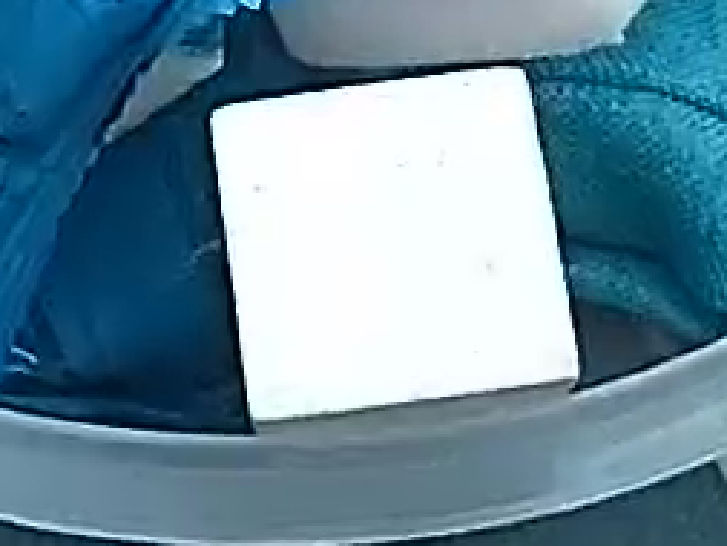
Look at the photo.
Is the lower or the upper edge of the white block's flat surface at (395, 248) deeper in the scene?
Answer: Upper.
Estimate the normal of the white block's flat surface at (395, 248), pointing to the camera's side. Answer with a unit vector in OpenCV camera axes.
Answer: [-0.03, -0.16, -0.99]
